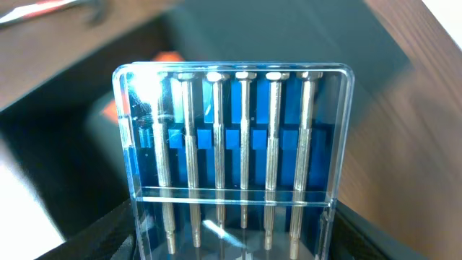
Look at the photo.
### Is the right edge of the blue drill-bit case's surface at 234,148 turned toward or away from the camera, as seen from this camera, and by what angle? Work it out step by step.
Normal (right, down, forward): [-0.04, 0.26, -0.97]
Result: toward the camera by 1°

